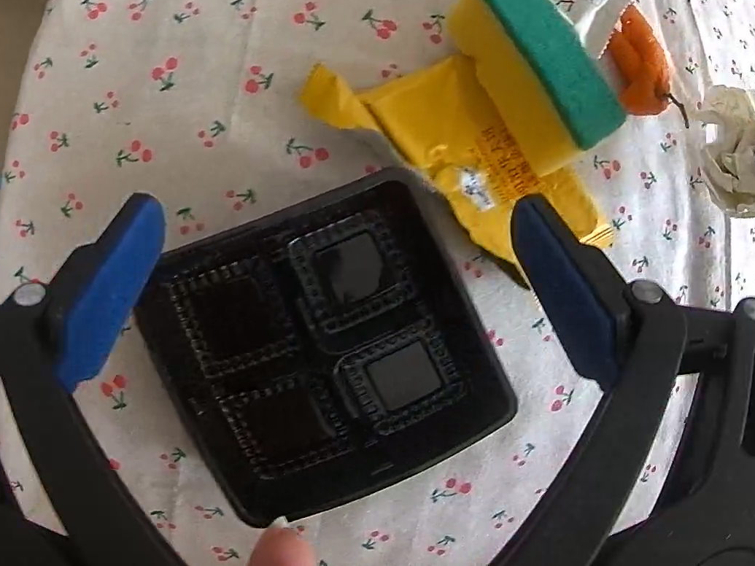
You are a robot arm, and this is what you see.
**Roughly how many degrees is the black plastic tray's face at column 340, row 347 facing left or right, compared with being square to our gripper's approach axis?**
right by 7°

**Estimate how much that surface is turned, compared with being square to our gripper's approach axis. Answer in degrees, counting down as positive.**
-39

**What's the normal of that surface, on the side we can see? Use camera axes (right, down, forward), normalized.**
(0.19, 0.04, -0.98)

